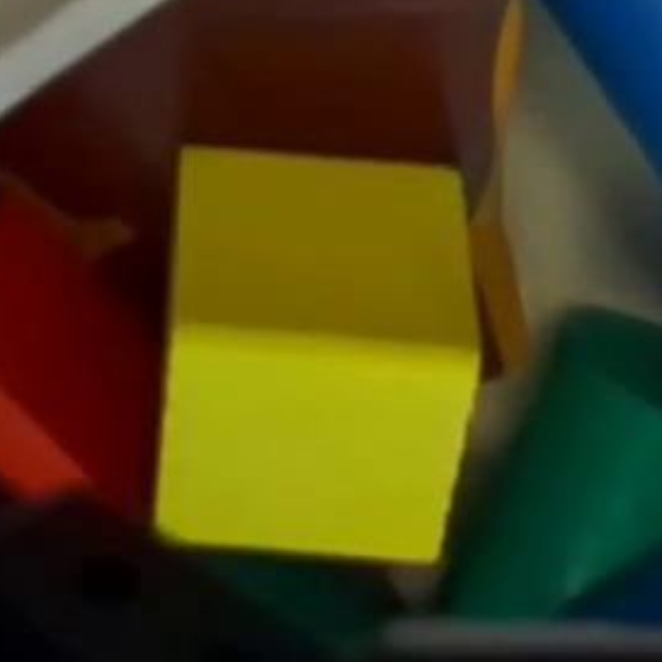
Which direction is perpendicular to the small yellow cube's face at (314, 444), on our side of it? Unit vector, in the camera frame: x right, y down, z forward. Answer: (0.03, 0.60, -0.80)
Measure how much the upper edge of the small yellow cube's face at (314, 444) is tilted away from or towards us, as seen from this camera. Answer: towards by 41°
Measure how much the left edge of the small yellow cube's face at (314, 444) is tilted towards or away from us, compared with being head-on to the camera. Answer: towards by 1°
